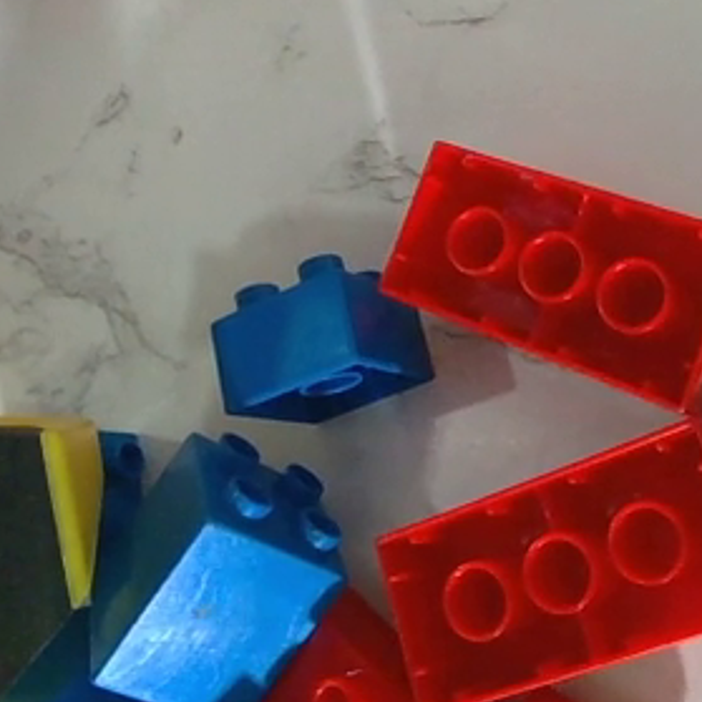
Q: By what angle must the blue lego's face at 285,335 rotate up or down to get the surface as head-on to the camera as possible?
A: Turn it 11 degrees down
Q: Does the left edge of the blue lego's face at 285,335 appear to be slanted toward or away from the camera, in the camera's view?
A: Away
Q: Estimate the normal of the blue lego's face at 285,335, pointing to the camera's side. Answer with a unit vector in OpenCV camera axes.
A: x=-0.53, y=-0.14, z=-0.84
